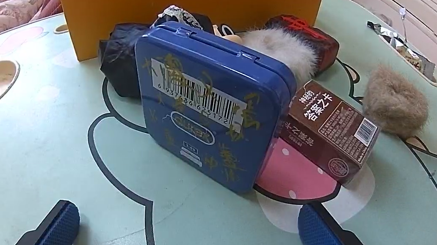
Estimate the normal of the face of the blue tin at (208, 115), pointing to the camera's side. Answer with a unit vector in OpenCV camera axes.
x=-0.52, y=0.58, z=-0.63
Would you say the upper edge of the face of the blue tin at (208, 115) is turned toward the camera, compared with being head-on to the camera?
Yes.
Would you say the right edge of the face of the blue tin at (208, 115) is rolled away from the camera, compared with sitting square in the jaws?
No.
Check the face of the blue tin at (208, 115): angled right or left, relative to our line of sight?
Left.
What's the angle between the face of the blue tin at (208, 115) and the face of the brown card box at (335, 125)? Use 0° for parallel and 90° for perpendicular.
83 deg.
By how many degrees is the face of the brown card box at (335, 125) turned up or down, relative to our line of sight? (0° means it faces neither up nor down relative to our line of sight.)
40 deg up.
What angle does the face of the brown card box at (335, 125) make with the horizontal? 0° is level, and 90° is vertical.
5 deg.
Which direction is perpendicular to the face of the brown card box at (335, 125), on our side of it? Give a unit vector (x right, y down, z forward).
x=0.05, y=-0.60, z=-0.80
